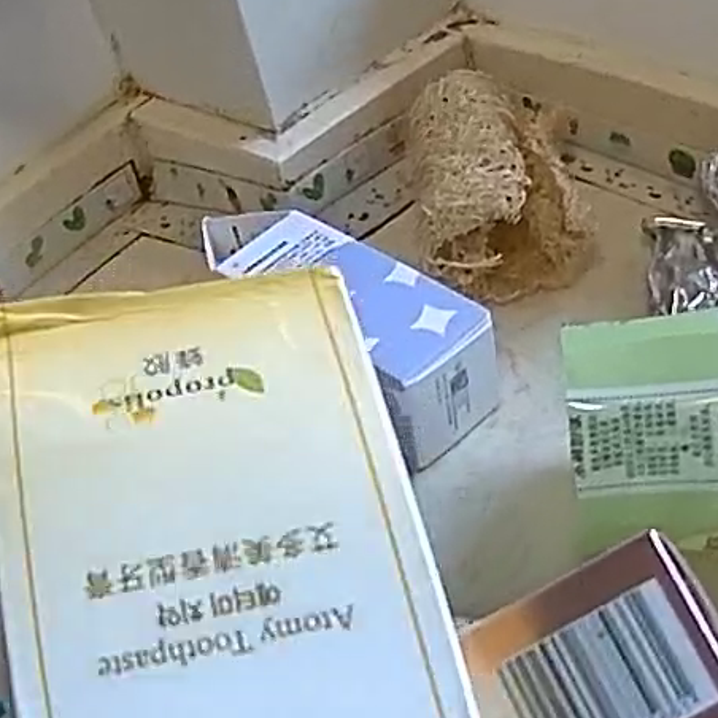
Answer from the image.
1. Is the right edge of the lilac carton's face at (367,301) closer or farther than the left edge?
closer
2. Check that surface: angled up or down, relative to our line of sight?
up
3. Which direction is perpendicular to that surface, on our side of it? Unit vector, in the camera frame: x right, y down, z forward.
[-0.19, -0.68, -0.70]
